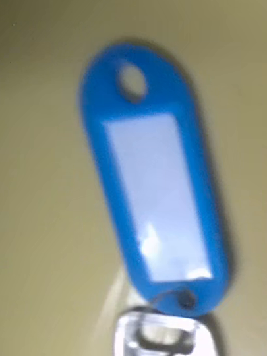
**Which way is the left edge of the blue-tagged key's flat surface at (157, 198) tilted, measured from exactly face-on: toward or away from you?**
Away

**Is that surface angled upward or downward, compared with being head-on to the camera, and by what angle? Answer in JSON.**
{"direction": "down", "degrees": 6}

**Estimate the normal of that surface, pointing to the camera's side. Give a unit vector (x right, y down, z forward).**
x=-0.46, y=0.06, z=-0.88

